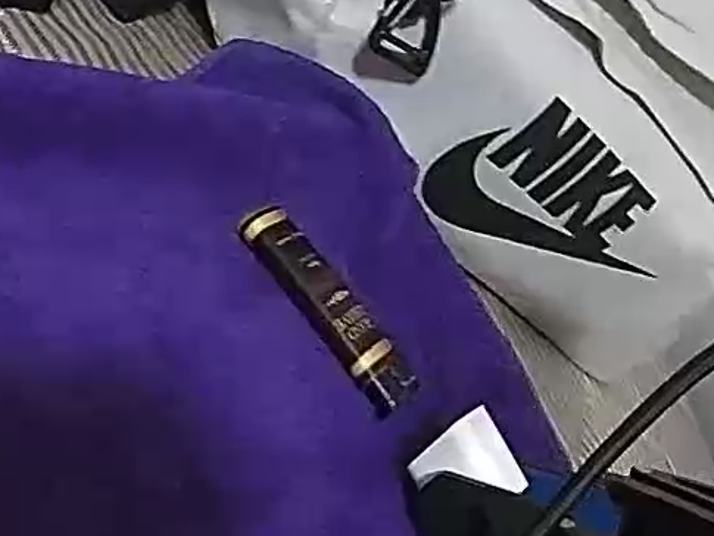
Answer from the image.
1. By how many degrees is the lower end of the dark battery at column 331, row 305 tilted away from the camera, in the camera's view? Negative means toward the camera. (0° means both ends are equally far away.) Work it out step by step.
Ends: lower column 403, row 403; upper column 252, row 210
Axis, upper to lower (right, down, forward): (0.67, 0.73, -0.14)
Result: -7
